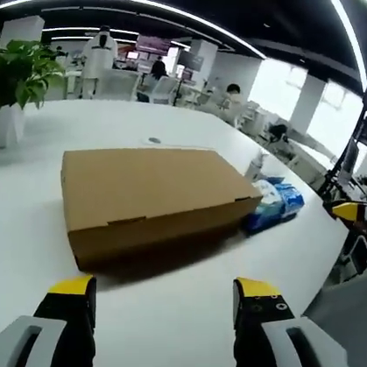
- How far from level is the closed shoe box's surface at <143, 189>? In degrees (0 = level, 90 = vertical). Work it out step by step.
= Normal (right, down, forward): (0.30, -0.78, -0.54)
Up: (0.30, -0.80, -0.53)
Result: 1°
